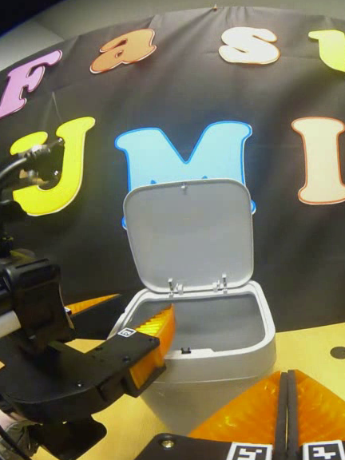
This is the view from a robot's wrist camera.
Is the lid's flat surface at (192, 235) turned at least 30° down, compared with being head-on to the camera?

no

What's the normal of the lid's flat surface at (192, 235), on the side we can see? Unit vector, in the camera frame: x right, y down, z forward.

[-0.16, 0.25, -0.96]

